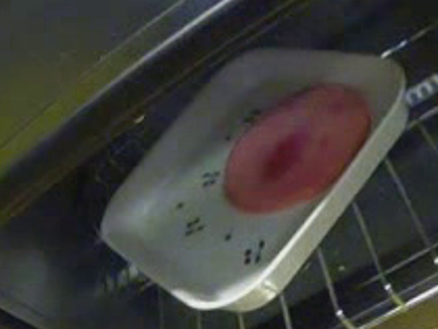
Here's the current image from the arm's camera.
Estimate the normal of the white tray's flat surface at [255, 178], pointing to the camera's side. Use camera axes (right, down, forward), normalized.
(-0.59, -0.62, -0.53)
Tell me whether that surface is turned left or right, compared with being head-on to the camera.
Left
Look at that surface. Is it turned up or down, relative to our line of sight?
Up
